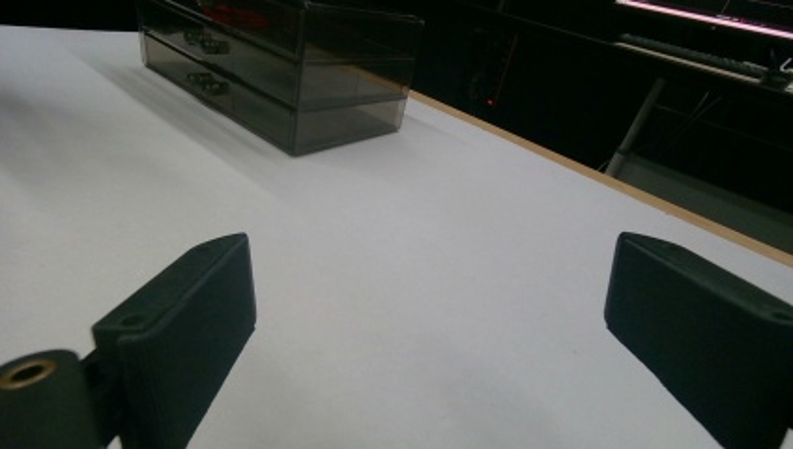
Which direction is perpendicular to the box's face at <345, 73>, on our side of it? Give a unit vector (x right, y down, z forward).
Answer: (0.76, 0.48, -0.44)
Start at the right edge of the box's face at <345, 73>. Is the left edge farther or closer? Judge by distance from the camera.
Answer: closer
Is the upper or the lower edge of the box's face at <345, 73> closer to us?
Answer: the upper edge
